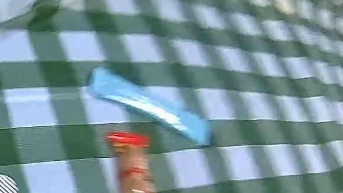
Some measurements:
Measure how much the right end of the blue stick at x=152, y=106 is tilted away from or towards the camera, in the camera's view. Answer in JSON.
{"direction": "away", "degrees": 18}

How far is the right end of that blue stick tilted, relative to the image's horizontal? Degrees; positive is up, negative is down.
-28

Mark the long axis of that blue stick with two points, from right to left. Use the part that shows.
x=211, y=139 and x=91, y=75

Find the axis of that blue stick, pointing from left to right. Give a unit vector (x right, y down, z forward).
[0.84, 0.43, 0.33]

